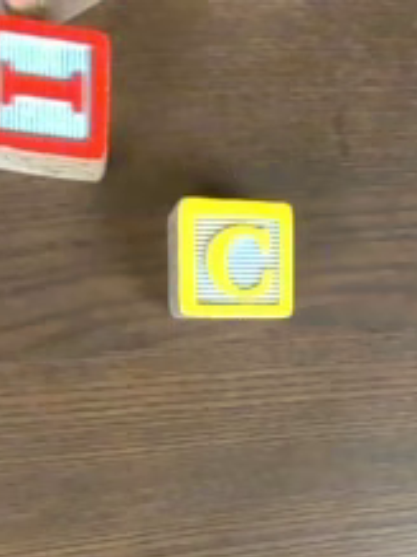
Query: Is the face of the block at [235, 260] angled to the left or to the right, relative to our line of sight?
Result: Right
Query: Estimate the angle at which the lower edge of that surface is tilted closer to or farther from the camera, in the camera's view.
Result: Closer by 6°
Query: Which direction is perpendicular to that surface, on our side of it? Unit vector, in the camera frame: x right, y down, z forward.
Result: x=0.13, y=-0.08, z=-0.99
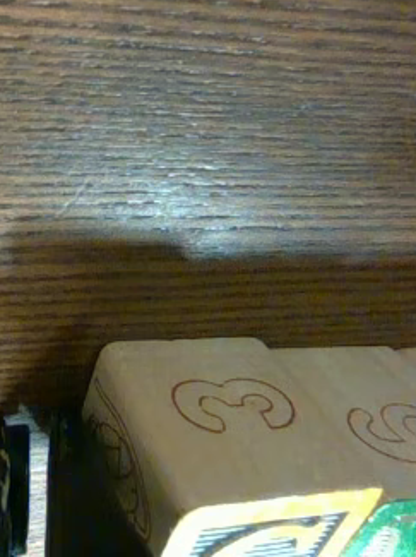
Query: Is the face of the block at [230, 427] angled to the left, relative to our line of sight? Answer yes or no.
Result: No
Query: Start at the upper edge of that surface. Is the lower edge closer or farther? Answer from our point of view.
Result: Closer
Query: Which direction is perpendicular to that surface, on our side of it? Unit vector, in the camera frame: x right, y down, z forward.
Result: x=0.29, y=-0.80, z=-0.53
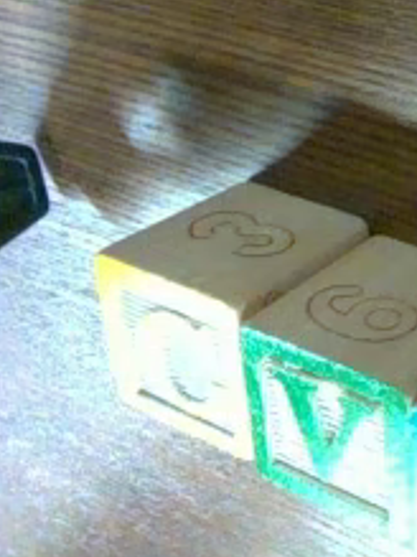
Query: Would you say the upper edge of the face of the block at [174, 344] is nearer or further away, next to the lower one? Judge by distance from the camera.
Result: Nearer
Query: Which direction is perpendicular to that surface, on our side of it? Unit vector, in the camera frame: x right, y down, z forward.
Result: x=-0.74, y=0.43, z=-0.52
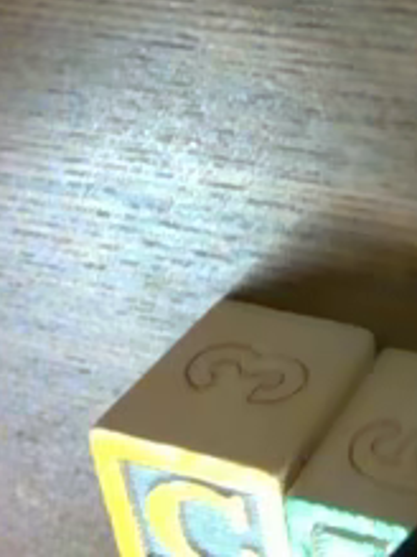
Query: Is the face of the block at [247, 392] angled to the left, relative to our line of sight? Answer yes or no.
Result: Yes
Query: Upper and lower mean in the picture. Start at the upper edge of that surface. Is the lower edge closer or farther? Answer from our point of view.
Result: Closer
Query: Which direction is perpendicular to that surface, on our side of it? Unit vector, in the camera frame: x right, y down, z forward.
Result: x=-0.20, y=-0.79, z=-0.59
